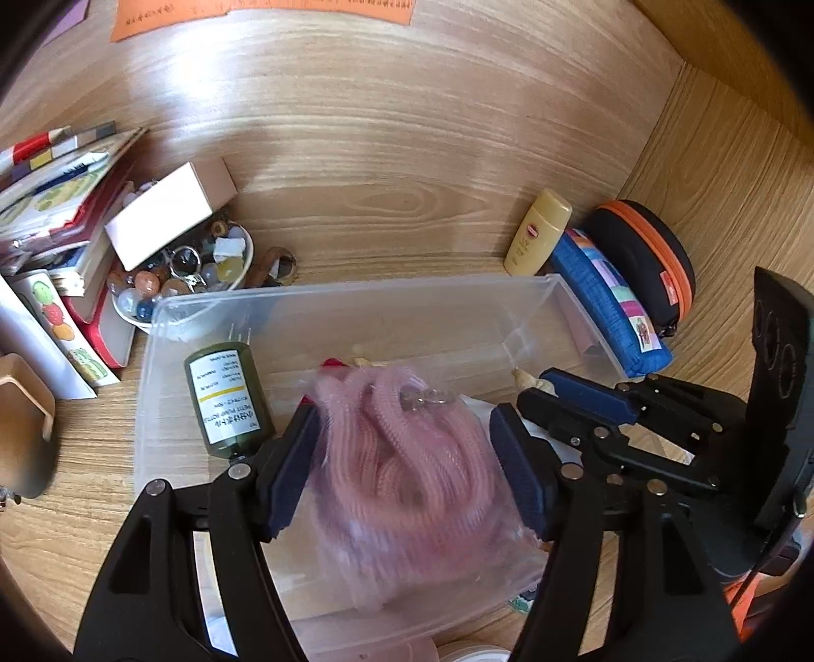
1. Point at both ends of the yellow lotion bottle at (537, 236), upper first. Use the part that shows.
(558, 194) and (515, 277)
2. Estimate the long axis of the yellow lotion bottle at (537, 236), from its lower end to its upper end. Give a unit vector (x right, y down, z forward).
(0.20, -0.64, -0.75)
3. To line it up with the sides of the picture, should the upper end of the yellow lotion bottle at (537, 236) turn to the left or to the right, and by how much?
Turn it 27 deg to the left
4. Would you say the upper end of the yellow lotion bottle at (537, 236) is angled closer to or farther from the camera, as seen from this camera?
Closer to the camera
